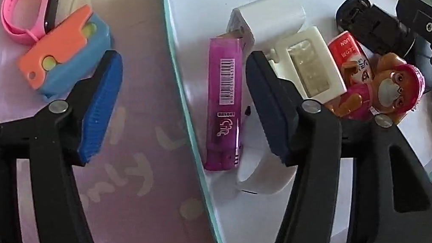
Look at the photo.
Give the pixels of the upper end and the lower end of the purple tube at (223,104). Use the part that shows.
(224,37) and (221,170)
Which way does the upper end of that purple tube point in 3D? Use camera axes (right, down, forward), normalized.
(0.01, -0.98, -0.21)
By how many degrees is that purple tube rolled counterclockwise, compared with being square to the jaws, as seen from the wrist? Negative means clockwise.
-1
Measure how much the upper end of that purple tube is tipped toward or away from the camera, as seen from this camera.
Toward by 9°.
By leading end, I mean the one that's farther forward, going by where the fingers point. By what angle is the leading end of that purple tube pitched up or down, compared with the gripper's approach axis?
Up by 58°.
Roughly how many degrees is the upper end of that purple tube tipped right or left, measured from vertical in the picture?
Right by 1°.
